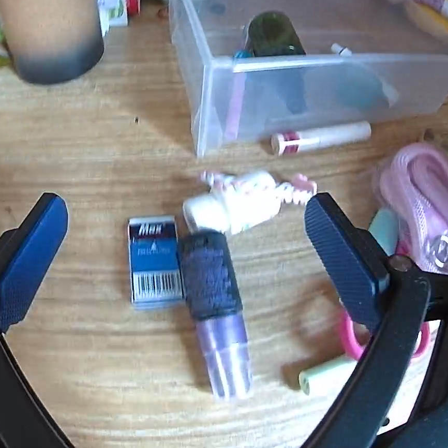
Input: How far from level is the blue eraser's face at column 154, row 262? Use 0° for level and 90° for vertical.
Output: 1 deg.
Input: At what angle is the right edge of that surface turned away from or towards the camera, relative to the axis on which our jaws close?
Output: 0 deg.
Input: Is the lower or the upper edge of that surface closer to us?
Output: The lower edge.
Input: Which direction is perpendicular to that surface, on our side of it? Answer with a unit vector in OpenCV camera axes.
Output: [0.10, -0.42, -0.90]
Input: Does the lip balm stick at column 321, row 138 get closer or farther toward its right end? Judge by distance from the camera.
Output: Farther.
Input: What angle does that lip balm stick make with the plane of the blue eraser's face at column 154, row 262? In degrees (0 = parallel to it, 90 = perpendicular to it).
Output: 1 deg.
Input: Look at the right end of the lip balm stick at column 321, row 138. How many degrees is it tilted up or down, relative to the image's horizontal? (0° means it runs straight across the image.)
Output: 9 deg up.
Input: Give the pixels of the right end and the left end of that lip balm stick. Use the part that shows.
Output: column 371, row 129 and column 270, row 146
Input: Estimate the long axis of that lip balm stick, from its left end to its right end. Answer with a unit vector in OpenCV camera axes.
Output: [0.96, -0.16, 0.22]
